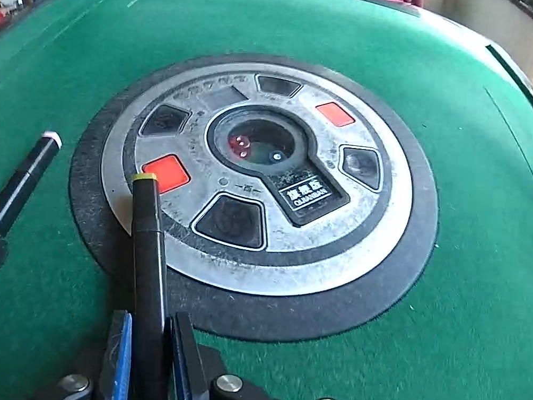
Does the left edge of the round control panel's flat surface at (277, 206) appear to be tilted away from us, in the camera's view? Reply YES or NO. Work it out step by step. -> Normal (right, down, forward): (0.11, -0.62, -0.78)
Result: NO
